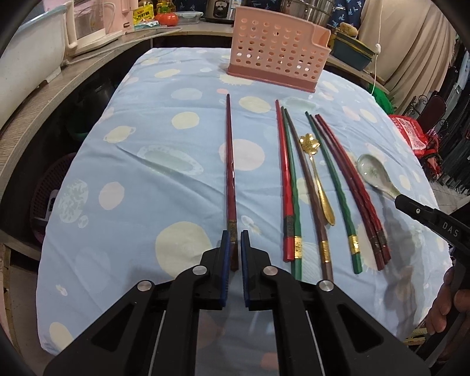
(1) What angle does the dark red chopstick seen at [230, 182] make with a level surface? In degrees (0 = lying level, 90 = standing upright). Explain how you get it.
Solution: Ends: upper [227, 94]; lower [234, 271]
Axis, lower to upper (right, down, forward): (-0.04, -0.84, 0.54)
Up: (0.12, -0.52, -0.84)
Result: 1 degree
